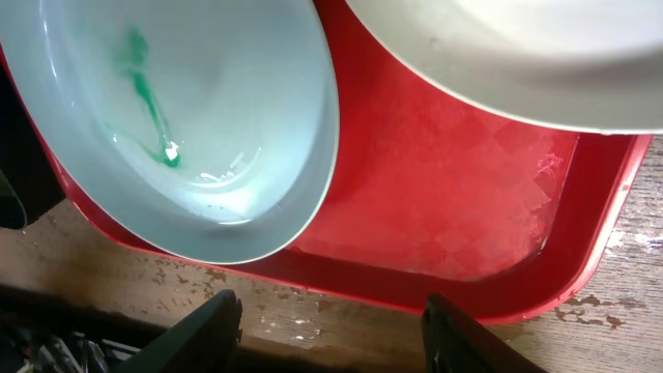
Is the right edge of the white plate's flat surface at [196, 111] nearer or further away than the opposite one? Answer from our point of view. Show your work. Normal (right, down, forward): [-0.31, 0.43, -0.85]
Result: nearer
